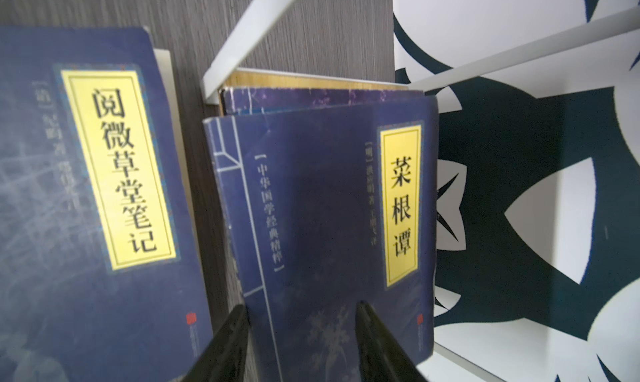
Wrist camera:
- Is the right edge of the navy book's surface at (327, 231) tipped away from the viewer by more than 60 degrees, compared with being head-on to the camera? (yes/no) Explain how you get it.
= Normal (right, down, forward): (0.56, 0.14, -0.82)
Result: no
